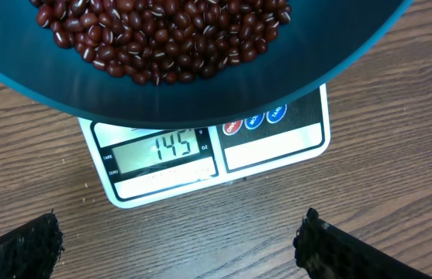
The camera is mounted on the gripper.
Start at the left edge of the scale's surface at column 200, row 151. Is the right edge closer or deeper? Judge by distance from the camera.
deeper
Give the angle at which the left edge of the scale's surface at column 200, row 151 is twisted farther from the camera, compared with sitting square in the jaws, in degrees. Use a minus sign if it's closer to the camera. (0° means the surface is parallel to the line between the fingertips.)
-5
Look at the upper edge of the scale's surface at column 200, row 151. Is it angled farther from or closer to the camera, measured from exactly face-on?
closer to the camera
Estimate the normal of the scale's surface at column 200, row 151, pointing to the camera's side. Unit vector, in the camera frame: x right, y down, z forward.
(0.20, 0.23, -0.95)
